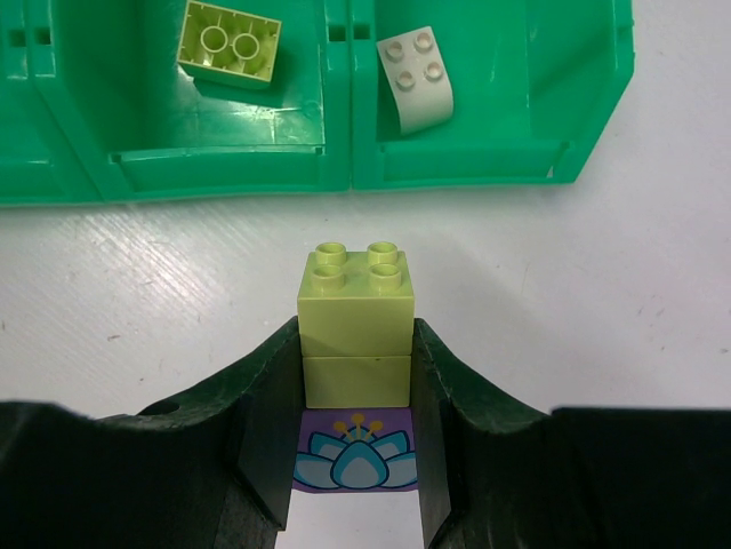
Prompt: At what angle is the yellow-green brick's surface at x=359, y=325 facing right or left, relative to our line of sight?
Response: 0 degrees.

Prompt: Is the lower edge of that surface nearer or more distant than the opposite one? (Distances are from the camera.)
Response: More distant.

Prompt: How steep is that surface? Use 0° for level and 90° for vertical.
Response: 24 degrees.

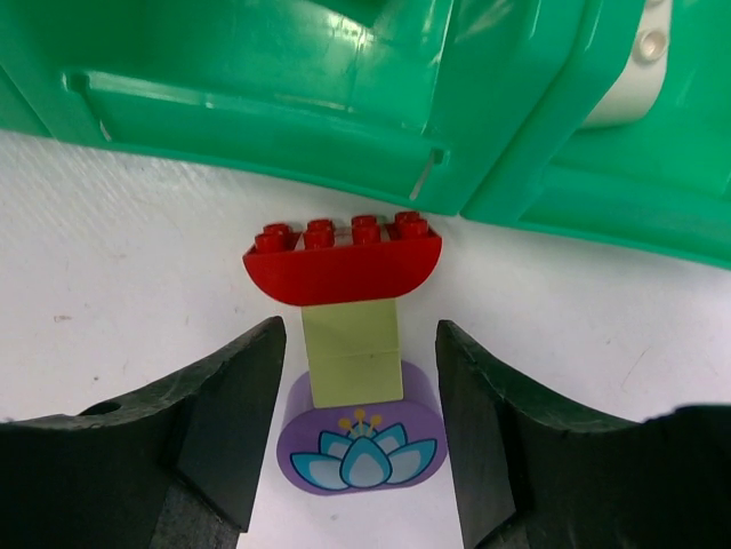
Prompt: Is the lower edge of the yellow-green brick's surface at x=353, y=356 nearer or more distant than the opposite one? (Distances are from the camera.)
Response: More distant.

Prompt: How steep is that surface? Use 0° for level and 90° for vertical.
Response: 4 degrees.

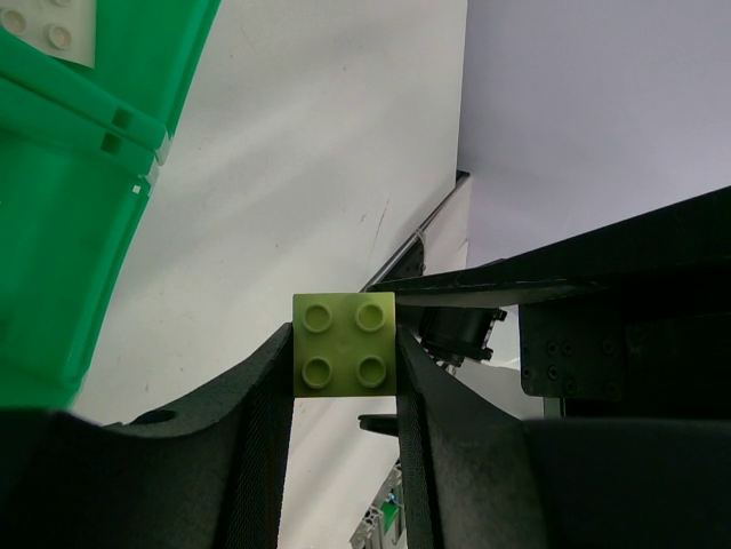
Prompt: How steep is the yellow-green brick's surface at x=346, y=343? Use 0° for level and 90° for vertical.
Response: 64 degrees.

